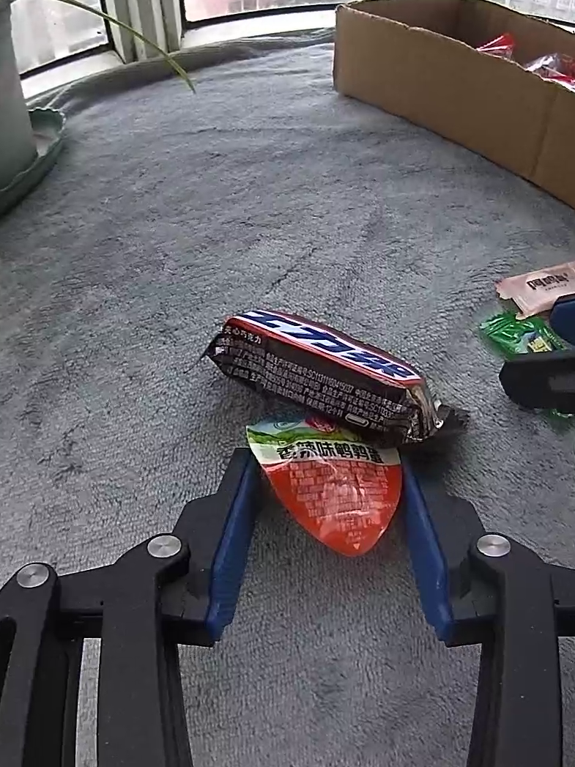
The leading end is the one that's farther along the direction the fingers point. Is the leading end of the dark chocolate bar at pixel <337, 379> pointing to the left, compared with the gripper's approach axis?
yes

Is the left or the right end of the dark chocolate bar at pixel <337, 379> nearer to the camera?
right

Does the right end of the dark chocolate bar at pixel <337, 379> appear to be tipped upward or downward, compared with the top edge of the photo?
down

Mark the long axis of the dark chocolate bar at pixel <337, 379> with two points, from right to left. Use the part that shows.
<460, 432> and <215, 325>

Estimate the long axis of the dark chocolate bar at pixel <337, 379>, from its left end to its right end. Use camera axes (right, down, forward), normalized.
[0.88, 0.40, -0.26]

